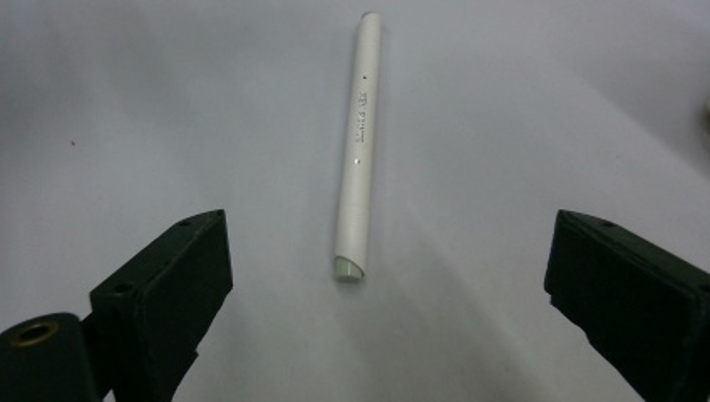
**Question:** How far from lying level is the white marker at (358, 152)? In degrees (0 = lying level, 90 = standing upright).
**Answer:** 1 degree

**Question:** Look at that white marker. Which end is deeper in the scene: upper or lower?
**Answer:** upper

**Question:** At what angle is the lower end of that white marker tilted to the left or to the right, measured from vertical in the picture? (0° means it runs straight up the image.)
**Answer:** left by 5 degrees

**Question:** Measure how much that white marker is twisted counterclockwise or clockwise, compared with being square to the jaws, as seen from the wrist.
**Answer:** CW by 6 degrees

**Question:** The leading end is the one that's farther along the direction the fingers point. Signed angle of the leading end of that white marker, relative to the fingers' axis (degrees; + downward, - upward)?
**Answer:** -46

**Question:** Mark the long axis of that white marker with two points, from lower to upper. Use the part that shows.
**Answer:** (347, 281) and (371, 12)

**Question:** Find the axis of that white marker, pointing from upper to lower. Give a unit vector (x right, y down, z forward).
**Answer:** x=-0.08, y=0.90, z=-0.44

